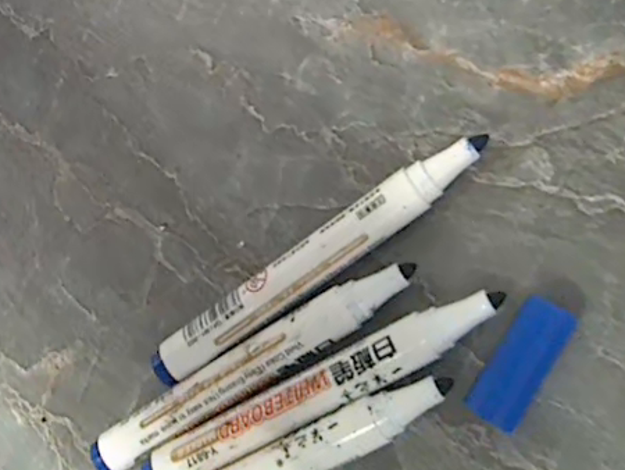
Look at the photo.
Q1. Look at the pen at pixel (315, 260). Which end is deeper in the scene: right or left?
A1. left

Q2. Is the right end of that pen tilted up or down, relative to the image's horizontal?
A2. up

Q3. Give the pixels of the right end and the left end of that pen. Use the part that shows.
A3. (486, 136) and (156, 375)

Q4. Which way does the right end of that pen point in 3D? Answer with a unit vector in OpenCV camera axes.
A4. x=0.79, y=-0.57, z=-0.21

